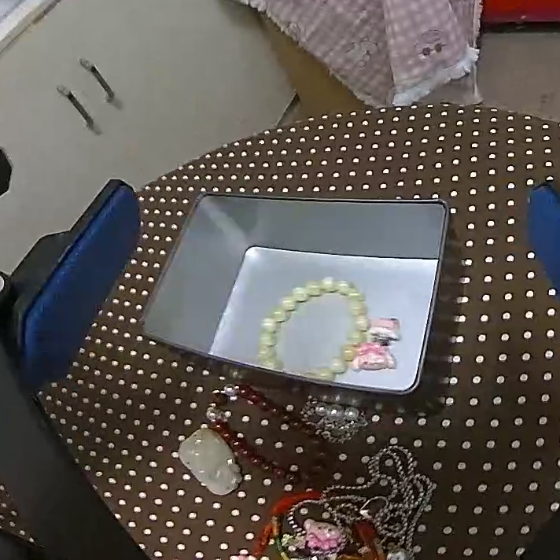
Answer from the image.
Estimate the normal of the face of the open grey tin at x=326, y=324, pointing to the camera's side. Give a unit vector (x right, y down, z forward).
(-0.40, -0.40, -0.83)
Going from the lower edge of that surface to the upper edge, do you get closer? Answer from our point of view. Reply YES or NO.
NO
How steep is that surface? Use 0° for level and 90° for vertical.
1 deg
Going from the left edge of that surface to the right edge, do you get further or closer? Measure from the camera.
closer
